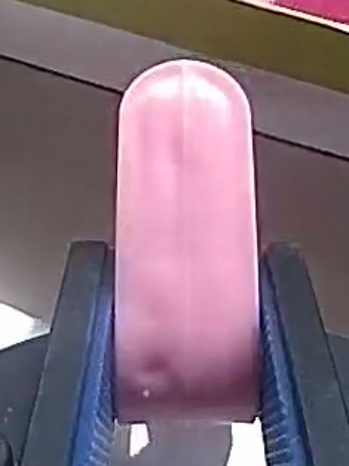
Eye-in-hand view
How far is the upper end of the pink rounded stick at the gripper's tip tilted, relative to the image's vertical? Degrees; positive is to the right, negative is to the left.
-2

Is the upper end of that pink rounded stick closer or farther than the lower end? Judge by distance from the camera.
Farther

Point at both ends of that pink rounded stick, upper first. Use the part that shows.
column 182, row 61 and column 191, row 421

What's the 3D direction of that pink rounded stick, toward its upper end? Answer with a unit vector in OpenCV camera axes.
(-0.02, -0.96, 0.26)

